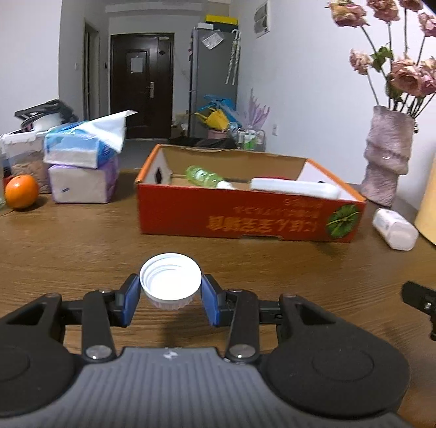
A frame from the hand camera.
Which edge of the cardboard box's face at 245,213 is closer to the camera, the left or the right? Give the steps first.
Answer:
Normal (right, down, forward): (0.10, 0.51, -0.85)
Result: left
